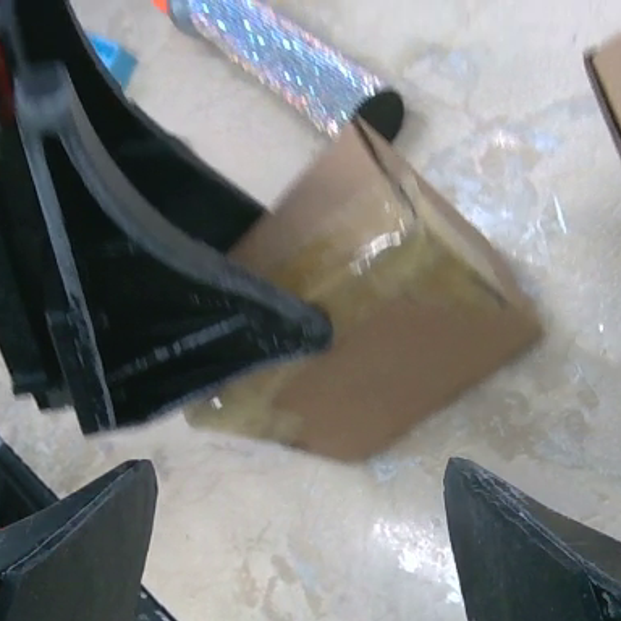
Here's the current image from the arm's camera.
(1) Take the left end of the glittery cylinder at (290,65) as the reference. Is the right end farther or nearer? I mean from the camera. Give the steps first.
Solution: Ends: right (403,120); left (168,7)
Axis, left to right (right, down, forward): (0.57, 0.50, -0.65)
Result: Nearer
